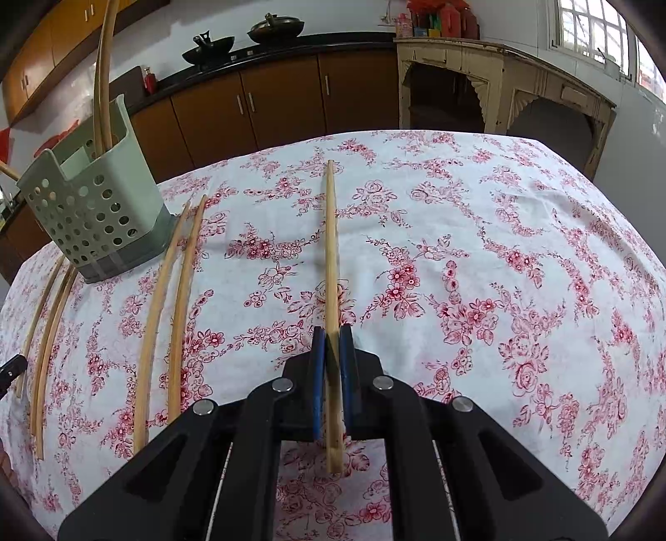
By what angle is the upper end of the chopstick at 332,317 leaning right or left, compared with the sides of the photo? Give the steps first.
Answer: Ends: upper 330,160; lower 334,473
Result: Left by 1°.
